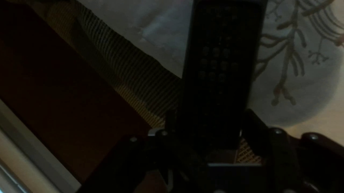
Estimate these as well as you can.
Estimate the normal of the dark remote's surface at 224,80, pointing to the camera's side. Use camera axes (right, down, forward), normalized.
[-0.08, 0.20, -0.98]
